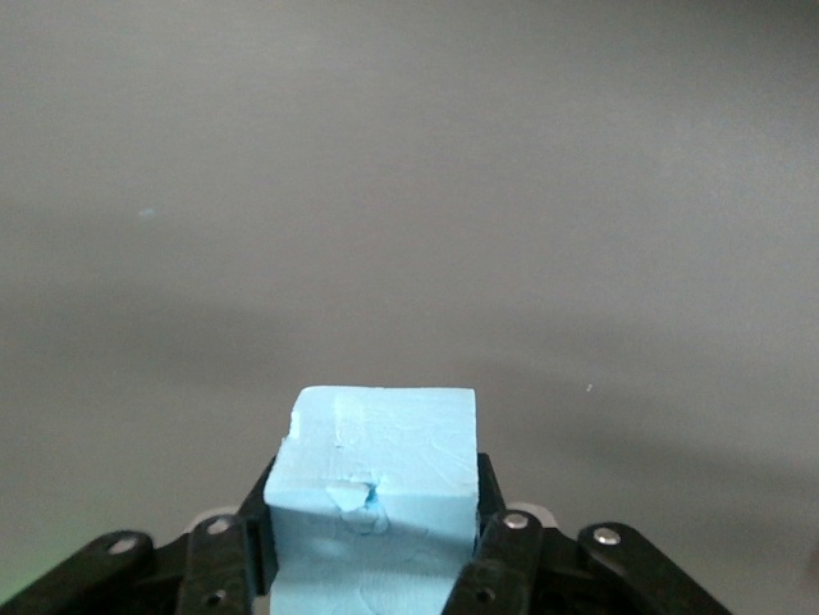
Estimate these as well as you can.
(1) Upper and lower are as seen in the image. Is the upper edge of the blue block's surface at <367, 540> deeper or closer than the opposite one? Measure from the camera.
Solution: Closer
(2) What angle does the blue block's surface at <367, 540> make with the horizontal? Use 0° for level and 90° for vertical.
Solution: 2°
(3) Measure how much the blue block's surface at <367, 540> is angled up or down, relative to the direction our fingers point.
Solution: Down by 12°
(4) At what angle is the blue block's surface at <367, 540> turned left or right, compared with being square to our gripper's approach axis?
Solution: Left by 2°
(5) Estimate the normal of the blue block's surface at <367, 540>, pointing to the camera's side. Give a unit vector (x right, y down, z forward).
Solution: (-0.04, 0.28, -0.96)
